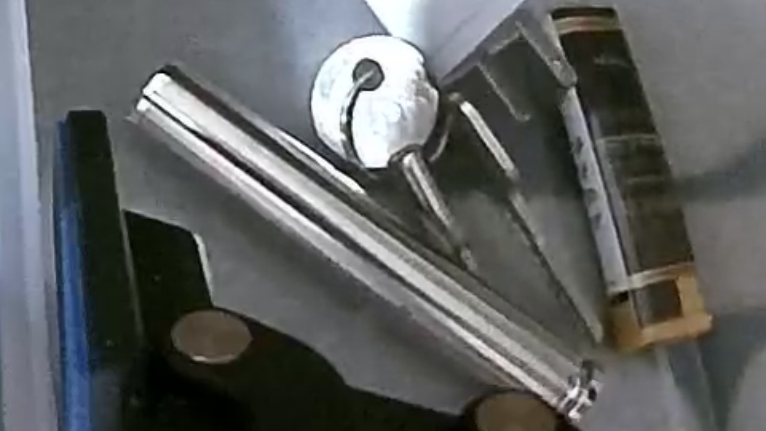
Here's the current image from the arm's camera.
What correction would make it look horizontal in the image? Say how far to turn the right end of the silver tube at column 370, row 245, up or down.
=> turn it up by 37 degrees
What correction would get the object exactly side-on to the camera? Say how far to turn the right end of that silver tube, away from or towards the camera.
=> turn it towards the camera by 9 degrees
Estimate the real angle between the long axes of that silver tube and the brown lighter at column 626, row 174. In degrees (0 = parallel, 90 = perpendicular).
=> 47 degrees
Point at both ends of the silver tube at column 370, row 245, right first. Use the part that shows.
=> column 589, row 408 and column 149, row 76
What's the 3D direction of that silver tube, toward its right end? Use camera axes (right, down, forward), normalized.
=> x=0.79, y=0.60, z=0.13
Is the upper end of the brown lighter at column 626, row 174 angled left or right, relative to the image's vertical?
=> left
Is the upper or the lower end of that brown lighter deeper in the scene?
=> upper
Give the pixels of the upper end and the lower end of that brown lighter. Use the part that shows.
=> column 574, row 2 and column 667, row 349
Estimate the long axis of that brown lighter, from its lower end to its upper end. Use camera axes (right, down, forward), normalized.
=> x=-0.19, y=-0.95, z=0.27
